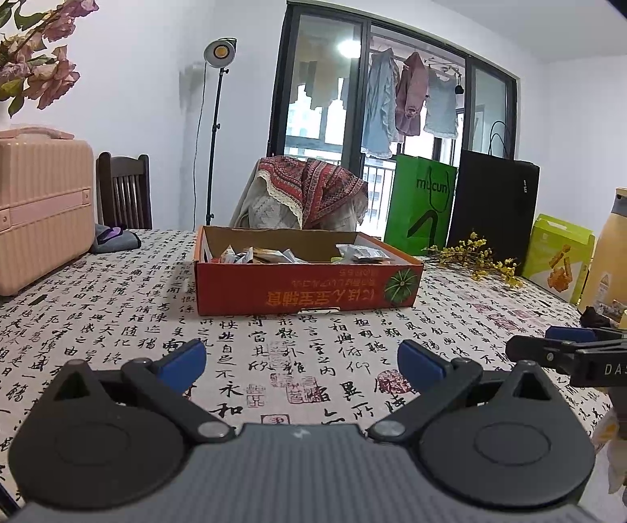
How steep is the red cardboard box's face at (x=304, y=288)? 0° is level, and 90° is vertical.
87°
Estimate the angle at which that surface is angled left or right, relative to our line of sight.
19° right
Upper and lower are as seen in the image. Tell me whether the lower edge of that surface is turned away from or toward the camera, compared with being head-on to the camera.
away from the camera
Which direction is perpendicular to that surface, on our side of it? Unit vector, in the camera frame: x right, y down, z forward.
(0.31, 0.36, -0.88)
